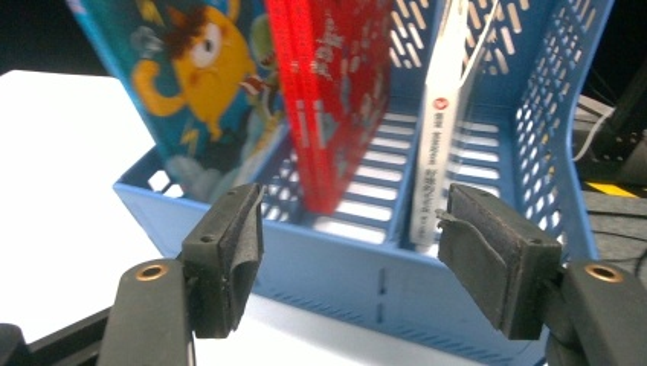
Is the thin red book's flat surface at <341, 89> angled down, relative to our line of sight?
yep
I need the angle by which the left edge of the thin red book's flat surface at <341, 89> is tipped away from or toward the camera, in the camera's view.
toward by 70°
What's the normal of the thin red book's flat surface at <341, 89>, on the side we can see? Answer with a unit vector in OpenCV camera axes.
x=0.91, y=0.20, z=-0.35
